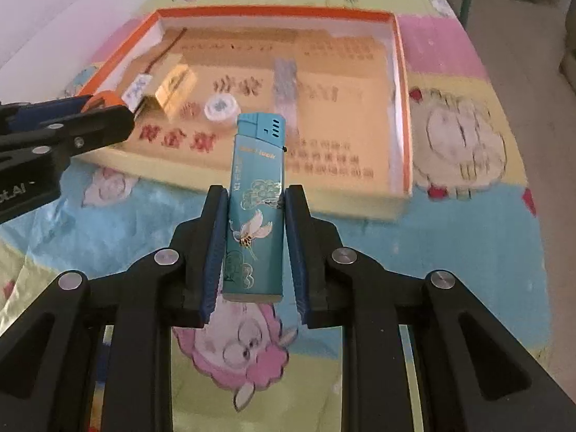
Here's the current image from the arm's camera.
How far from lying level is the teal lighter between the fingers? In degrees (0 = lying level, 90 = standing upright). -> 10 deg
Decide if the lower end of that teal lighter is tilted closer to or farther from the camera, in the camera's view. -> Closer to the camera
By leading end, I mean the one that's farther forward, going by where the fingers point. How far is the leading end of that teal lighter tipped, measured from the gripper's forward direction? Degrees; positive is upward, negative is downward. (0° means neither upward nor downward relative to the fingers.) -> 39
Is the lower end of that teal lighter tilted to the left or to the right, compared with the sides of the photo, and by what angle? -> To the left by 3 deg
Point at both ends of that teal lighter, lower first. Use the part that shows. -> x=251, y=302 and x=260, y=113
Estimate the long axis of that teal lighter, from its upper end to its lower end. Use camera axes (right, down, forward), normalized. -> [0.00, 0.96, -0.30]
